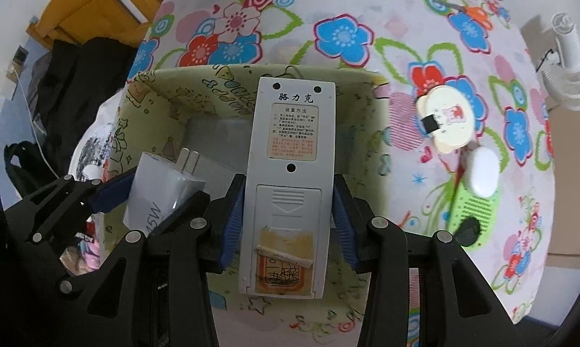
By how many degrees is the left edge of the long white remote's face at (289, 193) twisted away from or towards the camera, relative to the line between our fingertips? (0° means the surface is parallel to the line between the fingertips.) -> 1° away
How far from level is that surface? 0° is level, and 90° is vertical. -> 6°
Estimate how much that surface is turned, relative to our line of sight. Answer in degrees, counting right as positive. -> -1
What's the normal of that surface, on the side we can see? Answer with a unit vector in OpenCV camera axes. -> x=-0.01, y=-0.10, z=-1.00
